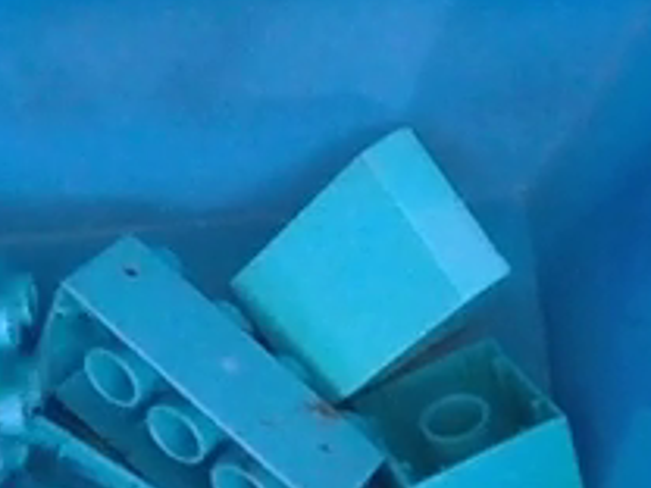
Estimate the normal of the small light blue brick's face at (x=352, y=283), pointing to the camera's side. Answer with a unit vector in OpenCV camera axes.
[-0.38, 0.29, -0.88]
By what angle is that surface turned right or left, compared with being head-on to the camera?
22 degrees left.
